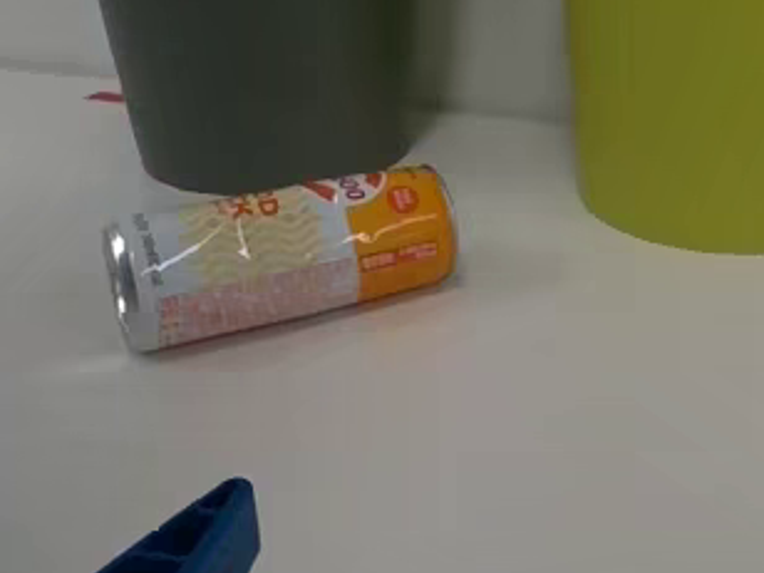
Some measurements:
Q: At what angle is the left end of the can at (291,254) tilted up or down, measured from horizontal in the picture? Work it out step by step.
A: Ends: left (112,293); right (454,218)
Result: 12 degrees down
